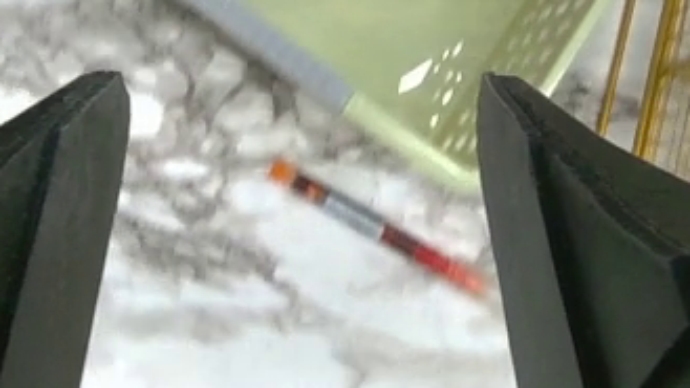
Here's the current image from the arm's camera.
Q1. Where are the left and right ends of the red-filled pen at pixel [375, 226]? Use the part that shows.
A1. [270, 165] and [484, 290]

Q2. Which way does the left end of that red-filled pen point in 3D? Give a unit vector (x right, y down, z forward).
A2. x=-0.85, y=-0.48, z=-0.19

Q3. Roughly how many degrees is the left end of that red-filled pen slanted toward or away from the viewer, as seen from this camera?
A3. 14 degrees toward

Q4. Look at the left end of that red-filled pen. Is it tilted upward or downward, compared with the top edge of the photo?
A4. up

